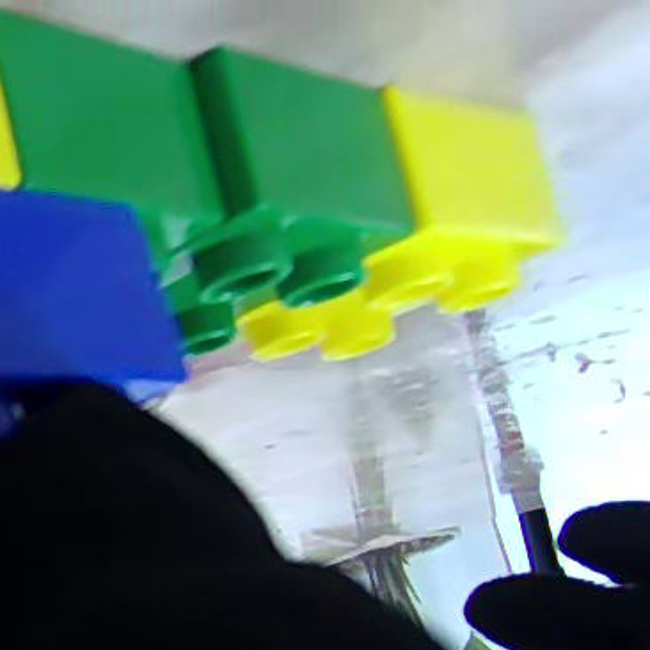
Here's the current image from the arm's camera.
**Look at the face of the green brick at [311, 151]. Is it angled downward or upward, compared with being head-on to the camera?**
Up.

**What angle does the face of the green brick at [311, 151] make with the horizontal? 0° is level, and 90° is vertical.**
89 deg.

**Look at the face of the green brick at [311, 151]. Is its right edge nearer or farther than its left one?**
Farther.

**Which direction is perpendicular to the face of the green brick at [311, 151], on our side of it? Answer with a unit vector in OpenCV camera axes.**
(0.84, -0.33, -0.42)

